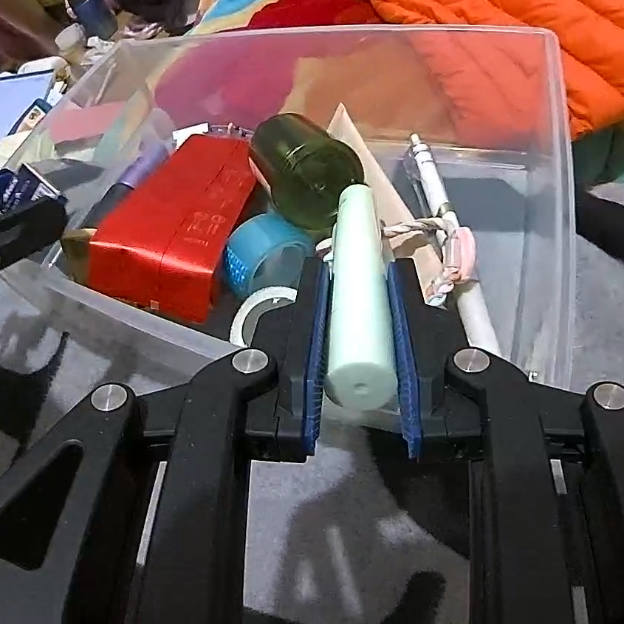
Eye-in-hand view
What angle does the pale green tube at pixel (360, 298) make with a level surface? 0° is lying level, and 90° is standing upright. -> 30°
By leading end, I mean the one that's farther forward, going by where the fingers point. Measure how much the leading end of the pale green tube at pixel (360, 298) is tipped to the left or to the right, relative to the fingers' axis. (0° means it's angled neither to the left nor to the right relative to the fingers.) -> 0°
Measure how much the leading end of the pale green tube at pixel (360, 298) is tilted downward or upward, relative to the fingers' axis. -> up by 5°
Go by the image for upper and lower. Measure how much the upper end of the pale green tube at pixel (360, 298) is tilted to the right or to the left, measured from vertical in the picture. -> left by 2°
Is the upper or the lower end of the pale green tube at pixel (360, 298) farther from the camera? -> upper
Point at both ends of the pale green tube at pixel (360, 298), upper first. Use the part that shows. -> (356, 185) and (363, 410)
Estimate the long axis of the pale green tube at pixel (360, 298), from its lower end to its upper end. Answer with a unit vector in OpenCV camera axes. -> (0.07, -0.62, 0.78)
